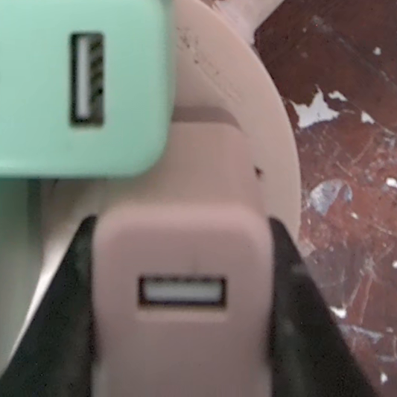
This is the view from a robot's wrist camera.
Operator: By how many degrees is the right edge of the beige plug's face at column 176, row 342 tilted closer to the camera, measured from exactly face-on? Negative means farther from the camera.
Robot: 0
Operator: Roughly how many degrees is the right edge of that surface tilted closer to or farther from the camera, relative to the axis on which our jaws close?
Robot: 1° closer.
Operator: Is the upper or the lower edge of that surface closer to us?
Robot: Upper.
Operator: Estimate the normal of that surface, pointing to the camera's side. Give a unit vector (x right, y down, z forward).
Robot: (0.04, 0.45, -0.89)
